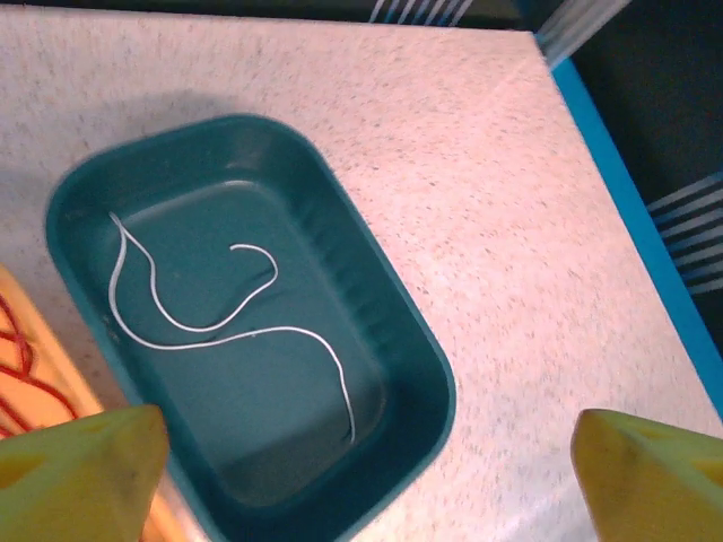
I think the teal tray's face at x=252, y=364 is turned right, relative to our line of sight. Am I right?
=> yes
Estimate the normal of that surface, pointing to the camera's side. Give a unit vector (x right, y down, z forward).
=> x=0.38, y=-0.31, z=-0.87
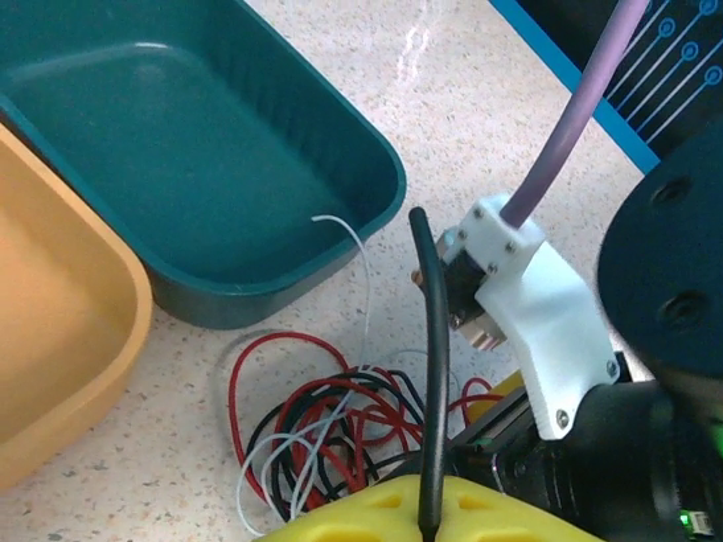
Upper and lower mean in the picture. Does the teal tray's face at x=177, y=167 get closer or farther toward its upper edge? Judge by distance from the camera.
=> farther
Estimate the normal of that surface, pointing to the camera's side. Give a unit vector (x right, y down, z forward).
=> x=0.29, y=-0.53, z=-0.79
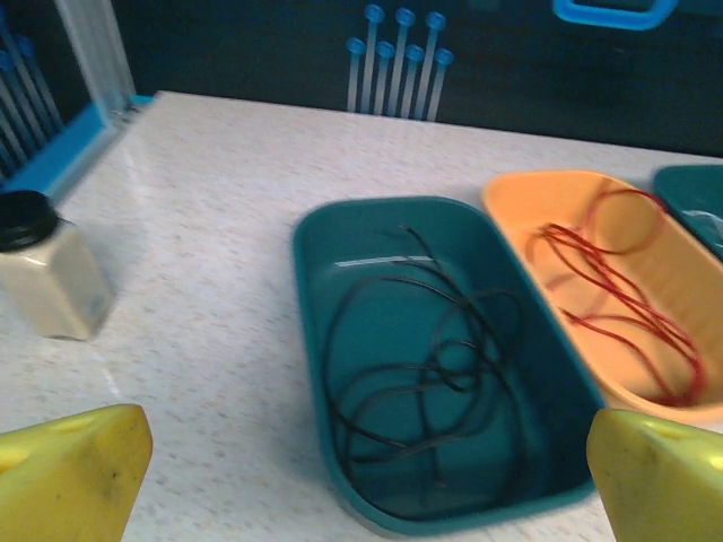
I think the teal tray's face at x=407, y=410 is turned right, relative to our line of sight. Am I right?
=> yes
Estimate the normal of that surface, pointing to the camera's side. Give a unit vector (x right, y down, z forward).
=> x=0.07, y=-0.69, z=-0.72
